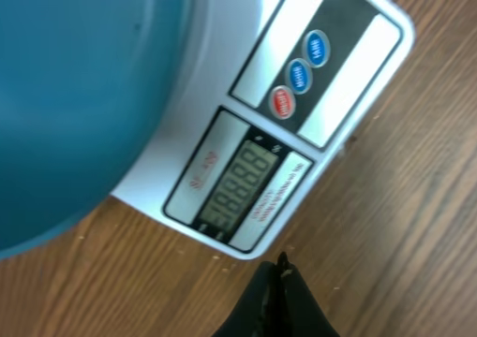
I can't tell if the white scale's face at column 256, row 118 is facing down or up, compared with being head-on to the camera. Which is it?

down

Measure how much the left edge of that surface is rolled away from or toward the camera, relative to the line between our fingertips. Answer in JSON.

{"direction": "toward", "degrees": 3}

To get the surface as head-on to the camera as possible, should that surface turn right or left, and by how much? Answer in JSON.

{"turn": "right", "degrees": 2}

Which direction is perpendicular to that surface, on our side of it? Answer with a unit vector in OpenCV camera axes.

[-0.08, 0.35, -0.93]

